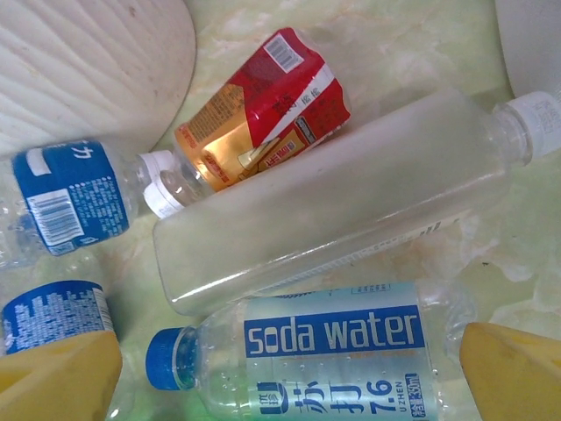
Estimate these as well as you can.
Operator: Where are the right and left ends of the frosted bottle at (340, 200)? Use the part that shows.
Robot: (558, 103) and (159, 279)
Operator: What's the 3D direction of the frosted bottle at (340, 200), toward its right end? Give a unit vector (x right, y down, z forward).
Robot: [0.90, -0.40, -0.19]
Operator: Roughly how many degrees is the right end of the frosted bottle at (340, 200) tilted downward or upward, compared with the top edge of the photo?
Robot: 24° up.
